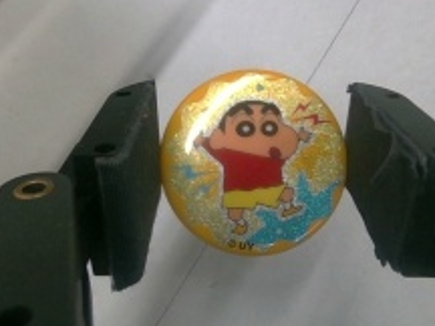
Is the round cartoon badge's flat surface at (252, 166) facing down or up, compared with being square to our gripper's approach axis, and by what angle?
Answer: 23° up
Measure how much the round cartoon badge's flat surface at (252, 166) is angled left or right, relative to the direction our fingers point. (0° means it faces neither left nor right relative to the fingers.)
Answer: 2° right
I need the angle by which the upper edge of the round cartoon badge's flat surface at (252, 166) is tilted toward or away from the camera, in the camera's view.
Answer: 4° away from the camera
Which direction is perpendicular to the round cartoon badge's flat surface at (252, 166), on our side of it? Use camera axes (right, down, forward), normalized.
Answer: [0.01, -0.08, -1.00]
